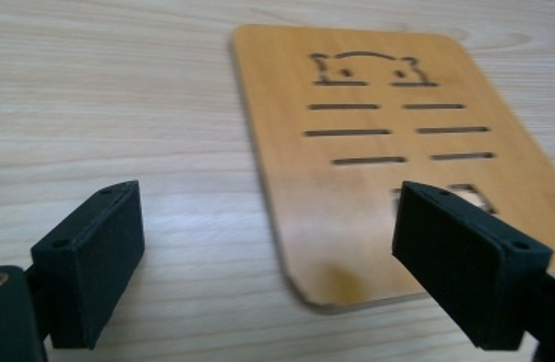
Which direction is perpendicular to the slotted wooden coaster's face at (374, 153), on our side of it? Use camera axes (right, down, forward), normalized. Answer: x=0.27, y=-0.50, z=-0.82
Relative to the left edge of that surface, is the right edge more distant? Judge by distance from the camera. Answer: Yep
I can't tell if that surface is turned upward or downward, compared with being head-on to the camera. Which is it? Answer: Up
